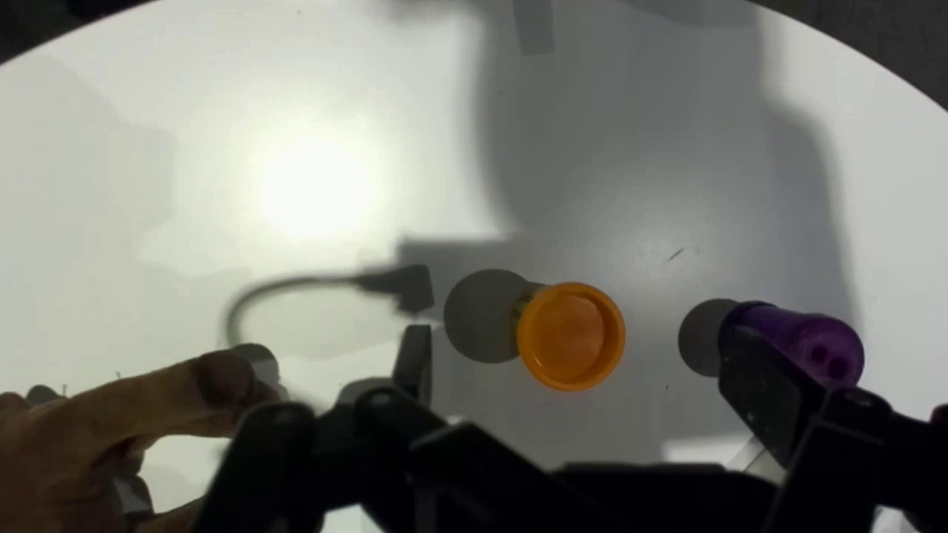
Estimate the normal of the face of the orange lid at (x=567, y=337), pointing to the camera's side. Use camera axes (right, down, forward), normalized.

x=0.13, y=0.09, z=-0.99

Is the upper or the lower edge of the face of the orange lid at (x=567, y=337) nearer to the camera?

the upper edge

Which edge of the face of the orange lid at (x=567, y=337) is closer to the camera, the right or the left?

the left edge

